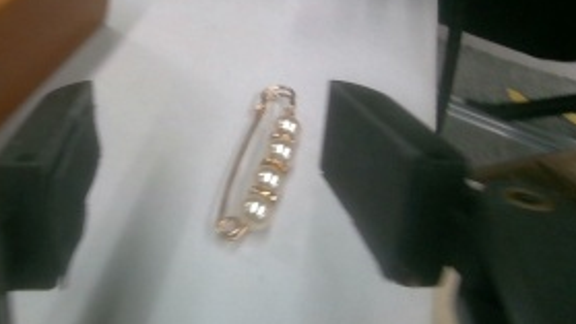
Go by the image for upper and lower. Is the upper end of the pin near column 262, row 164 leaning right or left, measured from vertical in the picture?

Right

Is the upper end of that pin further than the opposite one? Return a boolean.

True

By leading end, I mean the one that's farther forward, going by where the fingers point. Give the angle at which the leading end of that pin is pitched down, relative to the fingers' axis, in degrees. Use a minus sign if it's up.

-26

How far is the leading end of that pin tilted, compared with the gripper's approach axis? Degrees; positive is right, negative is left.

25

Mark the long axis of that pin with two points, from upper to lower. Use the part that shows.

column 287, row 86 and column 237, row 245

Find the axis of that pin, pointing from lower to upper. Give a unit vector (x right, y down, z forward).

[0.21, -0.74, 0.64]

